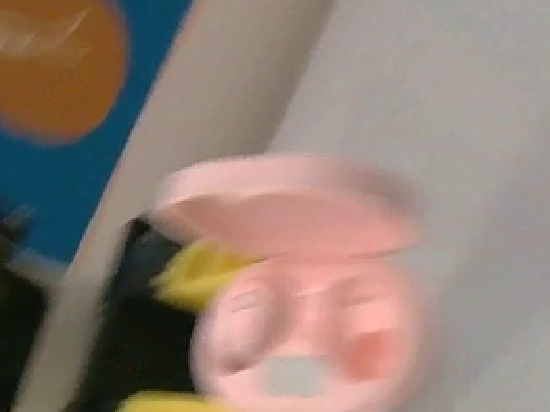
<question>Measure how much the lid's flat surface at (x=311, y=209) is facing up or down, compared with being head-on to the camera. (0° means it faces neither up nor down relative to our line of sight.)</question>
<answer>Down by 64 deg.</answer>
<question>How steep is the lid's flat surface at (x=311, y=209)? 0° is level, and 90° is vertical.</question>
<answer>85 deg.</answer>
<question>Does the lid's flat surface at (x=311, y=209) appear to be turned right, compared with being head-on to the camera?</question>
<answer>No.</answer>
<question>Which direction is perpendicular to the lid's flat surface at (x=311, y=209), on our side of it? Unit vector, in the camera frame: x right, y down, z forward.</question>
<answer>x=-0.26, y=0.87, z=-0.42</answer>
